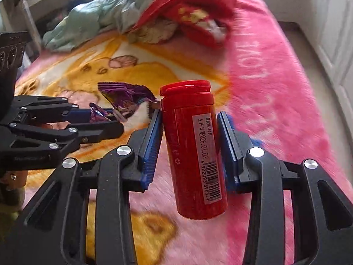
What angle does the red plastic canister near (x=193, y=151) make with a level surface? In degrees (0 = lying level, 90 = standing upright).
44°
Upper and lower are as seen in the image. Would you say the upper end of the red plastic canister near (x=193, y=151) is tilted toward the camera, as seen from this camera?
Yes
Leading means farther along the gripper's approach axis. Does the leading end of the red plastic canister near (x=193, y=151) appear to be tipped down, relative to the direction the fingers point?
No
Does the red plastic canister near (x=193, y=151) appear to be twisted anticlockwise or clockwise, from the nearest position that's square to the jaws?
Anticlockwise
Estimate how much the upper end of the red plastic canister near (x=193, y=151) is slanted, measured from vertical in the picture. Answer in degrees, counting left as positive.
9
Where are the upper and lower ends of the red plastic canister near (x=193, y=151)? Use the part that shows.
(x=182, y=81) and (x=205, y=219)
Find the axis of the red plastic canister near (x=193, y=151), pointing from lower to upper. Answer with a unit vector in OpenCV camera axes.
(-0.15, -0.97, -0.20)
